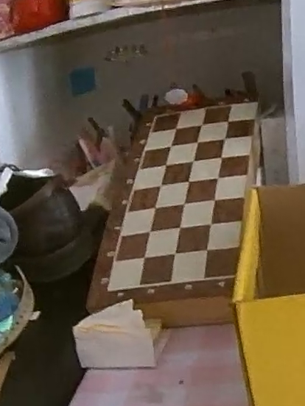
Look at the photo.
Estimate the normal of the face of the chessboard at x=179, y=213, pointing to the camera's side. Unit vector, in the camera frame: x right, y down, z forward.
x=-0.31, y=-0.68, z=-0.66
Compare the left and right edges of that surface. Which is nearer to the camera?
The right edge.
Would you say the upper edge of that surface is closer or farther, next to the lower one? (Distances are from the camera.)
Farther.
